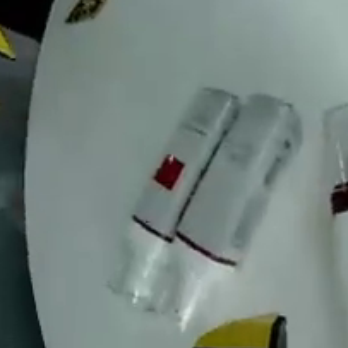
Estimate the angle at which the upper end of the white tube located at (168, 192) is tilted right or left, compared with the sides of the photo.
24 deg right
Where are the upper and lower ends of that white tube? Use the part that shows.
(222, 88) and (127, 302)
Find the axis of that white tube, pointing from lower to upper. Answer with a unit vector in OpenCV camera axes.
(0.45, -0.89, 0.04)
